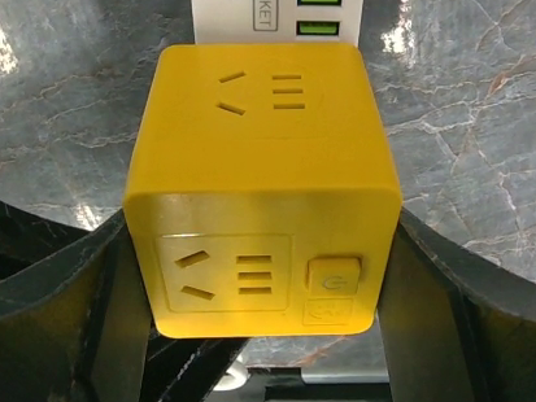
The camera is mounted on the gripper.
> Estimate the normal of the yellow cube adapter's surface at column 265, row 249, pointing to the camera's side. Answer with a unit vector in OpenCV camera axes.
(0.01, 0.67, -0.74)
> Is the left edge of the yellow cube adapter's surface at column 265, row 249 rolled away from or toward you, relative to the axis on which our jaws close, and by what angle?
0 deg
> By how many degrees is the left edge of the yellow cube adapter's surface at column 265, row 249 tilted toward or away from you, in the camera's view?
0 deg
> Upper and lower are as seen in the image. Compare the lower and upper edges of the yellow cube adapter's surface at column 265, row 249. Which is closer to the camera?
upper
